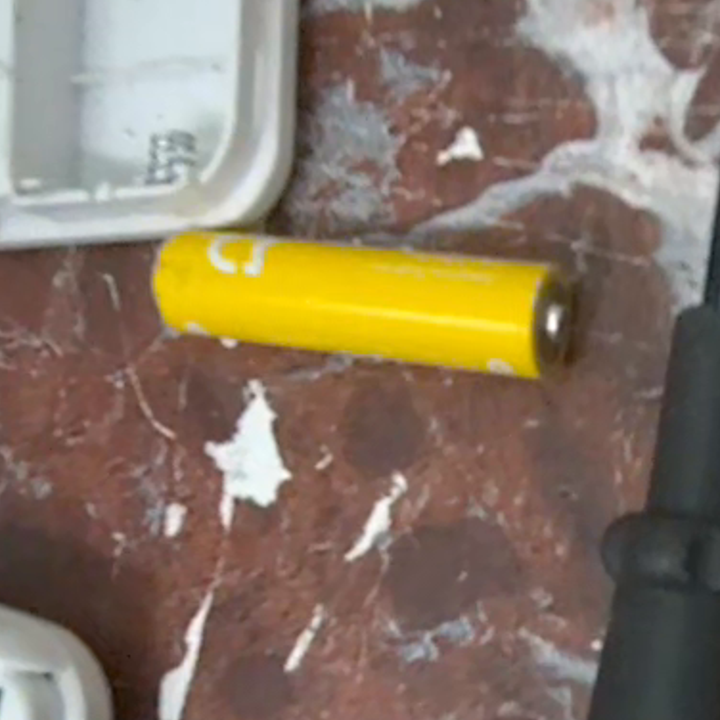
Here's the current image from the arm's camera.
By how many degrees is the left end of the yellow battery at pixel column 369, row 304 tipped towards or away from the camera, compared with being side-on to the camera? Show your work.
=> Ends: left column 155, row 275; right column 571, row 332
Axis, right to left (right, down, forward): x=-0.86, y=-0.12, z=0.50
Result: away by 30°
